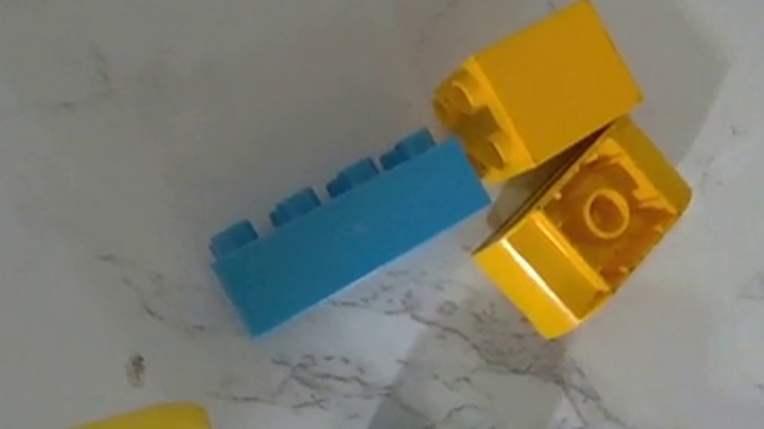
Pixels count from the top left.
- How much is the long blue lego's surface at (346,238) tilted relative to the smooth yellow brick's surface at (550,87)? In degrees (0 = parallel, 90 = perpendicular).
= 1°
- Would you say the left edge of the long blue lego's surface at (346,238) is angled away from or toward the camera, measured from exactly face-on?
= toward the camera
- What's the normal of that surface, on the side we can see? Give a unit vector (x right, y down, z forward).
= x=0.23, y=-0.13, z=-0.96
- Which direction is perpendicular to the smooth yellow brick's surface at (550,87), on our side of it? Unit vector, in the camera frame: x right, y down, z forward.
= x=0.23, y=-0.12, z=-0.97
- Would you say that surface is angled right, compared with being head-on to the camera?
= yes
